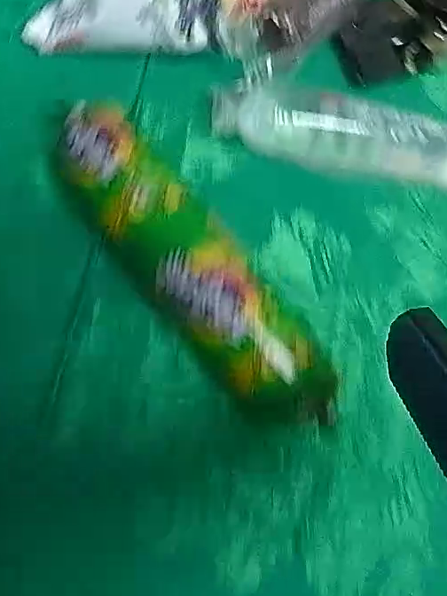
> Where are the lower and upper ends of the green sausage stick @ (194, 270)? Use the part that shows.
(327, 425) and (62, 111)
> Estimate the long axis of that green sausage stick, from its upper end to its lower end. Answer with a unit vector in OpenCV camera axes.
x=0.64, y=0.76, z=0.05
